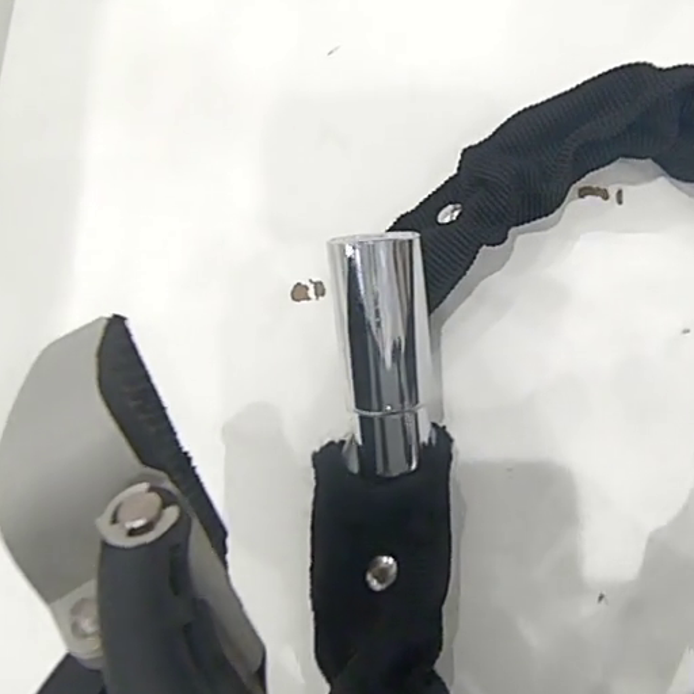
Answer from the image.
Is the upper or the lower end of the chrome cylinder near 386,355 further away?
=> The lower end.
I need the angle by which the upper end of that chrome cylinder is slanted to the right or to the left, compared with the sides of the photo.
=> 5 degrees to the left.
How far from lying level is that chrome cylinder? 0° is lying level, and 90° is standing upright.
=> 24 degrees.
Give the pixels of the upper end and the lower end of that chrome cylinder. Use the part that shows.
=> 375,234 and 398,475
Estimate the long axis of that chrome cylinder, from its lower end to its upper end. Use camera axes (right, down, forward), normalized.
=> [-0.10, -0.99, -0.13]
